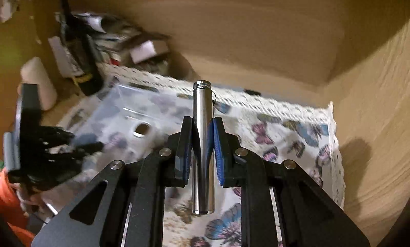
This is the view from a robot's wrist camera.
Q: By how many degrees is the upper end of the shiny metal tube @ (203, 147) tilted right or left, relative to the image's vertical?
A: 2 deg left
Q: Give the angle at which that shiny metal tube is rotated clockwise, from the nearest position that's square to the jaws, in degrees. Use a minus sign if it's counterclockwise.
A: -2
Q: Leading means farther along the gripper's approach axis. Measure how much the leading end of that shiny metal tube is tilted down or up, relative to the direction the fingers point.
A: 46 deg up
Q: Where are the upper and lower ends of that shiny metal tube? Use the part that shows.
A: (201, 80) and (205, 214)
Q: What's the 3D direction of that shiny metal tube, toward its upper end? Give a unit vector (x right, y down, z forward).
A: [-0.03, -0.97, 0.26]
